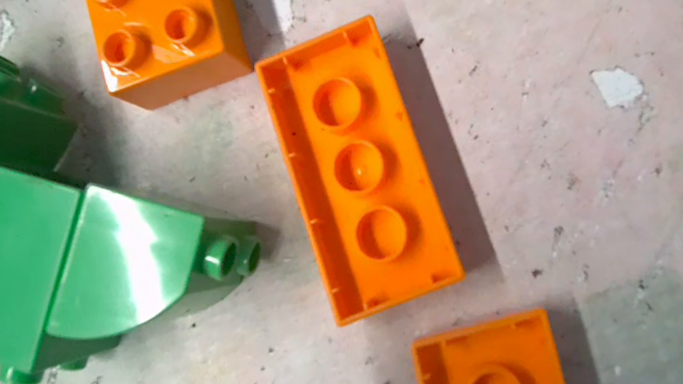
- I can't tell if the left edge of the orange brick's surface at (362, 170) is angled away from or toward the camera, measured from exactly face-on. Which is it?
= away
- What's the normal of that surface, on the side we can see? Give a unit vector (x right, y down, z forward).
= [-0.24, -0.06, -0.97]
